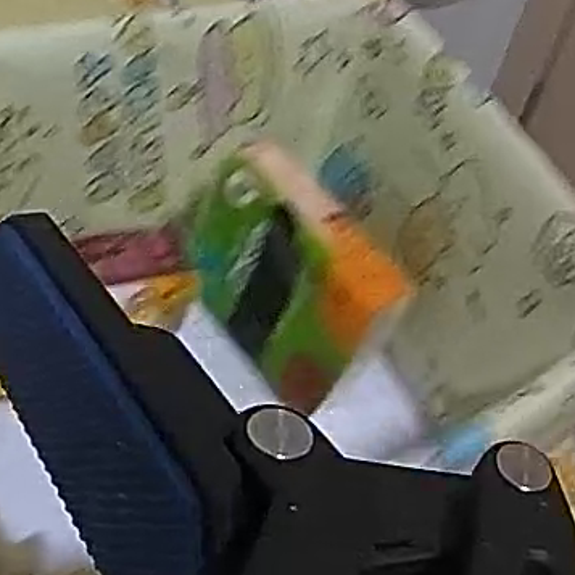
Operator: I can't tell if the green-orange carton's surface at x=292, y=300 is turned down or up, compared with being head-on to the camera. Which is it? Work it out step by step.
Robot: Normal (right, down, forward): [-0.68, 0.29, -0.68]
Result: down
